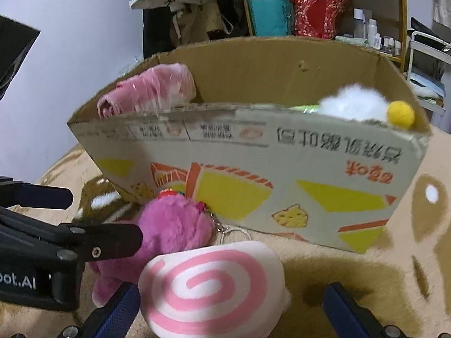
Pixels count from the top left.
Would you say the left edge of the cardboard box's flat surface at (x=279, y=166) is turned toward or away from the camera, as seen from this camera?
away from the camera
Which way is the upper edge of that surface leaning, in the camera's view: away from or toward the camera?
toward the camera
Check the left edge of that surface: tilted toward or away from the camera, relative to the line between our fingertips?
away from the camera
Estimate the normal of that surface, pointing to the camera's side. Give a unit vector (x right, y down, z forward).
(-0.34, 0.71, -0.61)
